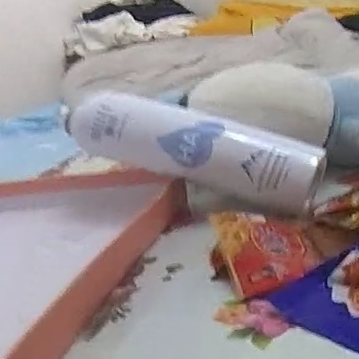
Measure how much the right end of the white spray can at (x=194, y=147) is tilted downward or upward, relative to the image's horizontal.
Down by 18 degrees
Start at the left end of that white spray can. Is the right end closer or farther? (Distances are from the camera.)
Closer
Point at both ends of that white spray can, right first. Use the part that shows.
(x=316, y=192) and (x=69, y=111)
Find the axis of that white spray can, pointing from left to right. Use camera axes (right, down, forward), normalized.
[0.88, 0.33, -0.35]
